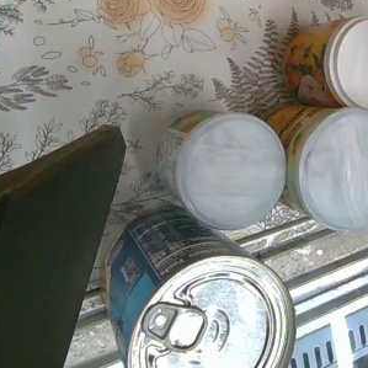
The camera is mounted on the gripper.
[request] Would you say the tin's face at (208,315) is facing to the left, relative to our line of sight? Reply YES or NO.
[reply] NO
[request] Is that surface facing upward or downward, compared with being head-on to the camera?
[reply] down
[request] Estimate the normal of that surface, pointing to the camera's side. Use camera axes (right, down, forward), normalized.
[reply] [0.27, 0.18, -0.95]
